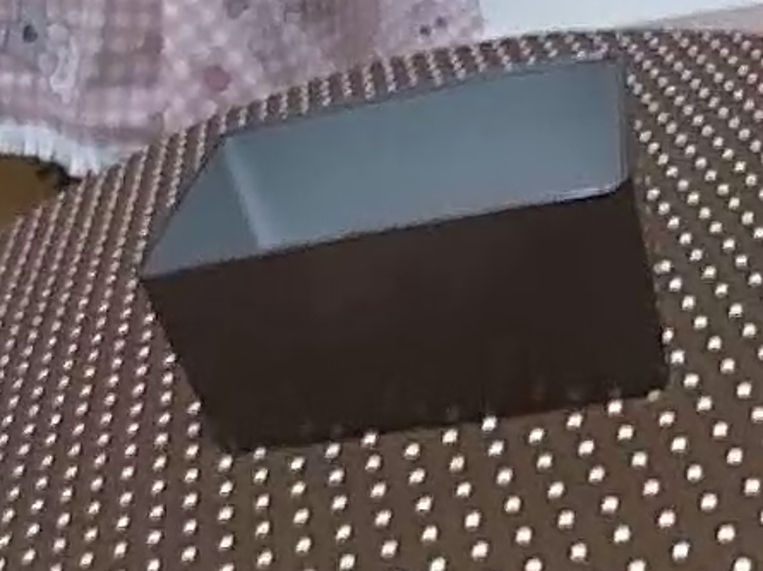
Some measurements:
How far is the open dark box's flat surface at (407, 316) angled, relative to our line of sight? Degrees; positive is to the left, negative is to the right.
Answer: 10
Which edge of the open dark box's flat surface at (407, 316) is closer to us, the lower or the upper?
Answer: The upper edge.
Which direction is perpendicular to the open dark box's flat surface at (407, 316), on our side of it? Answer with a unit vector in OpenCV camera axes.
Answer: (-0.16, 0.56, -0.81)
